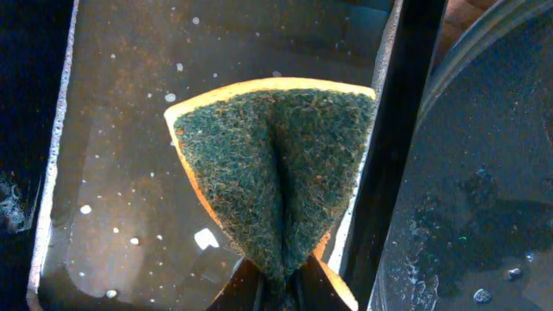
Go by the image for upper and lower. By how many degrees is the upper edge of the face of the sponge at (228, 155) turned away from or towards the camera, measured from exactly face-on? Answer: towards the camera by 1°
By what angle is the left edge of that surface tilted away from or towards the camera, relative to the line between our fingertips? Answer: away from the camera by 2°
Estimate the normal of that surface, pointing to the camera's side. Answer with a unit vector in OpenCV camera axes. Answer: x=-0.04, y=0.01, z=-1.00
